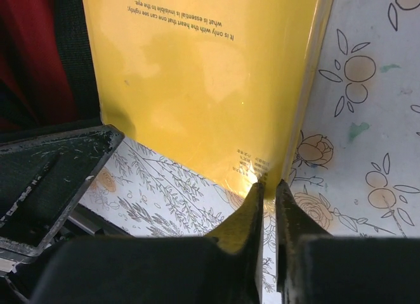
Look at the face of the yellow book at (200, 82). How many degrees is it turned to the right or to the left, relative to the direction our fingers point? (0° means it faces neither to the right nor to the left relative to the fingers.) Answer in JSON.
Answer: {"direction": "left", "degrees": 30}
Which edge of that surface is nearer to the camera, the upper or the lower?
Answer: Upper.
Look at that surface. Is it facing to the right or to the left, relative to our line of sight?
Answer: Left.
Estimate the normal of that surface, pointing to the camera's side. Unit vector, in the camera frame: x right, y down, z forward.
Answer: x=-0.63, y=0.37, z=-0.68
